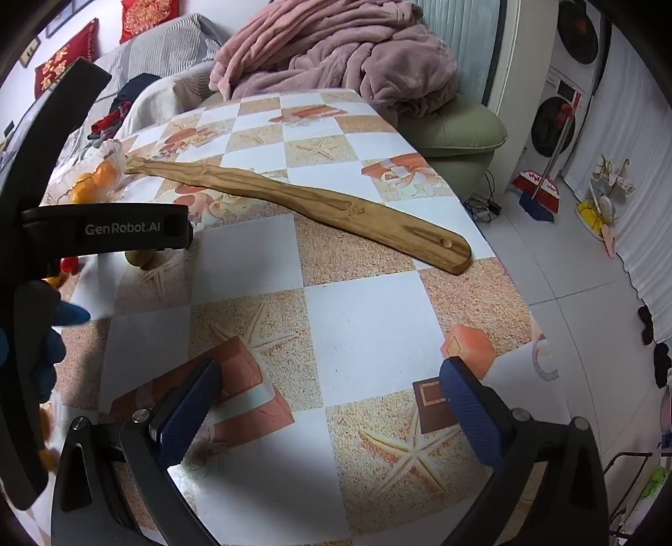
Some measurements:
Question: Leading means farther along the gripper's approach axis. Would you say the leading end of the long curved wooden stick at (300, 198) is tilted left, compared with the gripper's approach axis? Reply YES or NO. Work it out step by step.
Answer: Ends: left (126, 163); right (470, 259)
Axis, right to left (right, down, forward): x=-0.90, y=-0.36, z=0.26
Fingers: x=-0.02, y=-0.20, z=0.98
Result: YES

